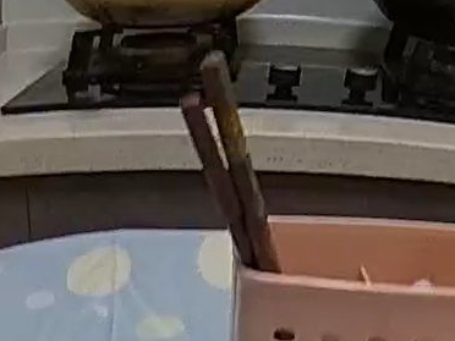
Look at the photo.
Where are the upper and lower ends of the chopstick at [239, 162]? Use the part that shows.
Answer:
[208, 52] and [272, 273]
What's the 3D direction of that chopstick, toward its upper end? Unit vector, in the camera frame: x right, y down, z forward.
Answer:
(-0.28, -0.89, -0.37)
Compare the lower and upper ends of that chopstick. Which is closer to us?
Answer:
The upper end.
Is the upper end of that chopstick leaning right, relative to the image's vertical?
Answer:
No.
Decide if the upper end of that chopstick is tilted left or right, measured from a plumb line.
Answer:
Left.
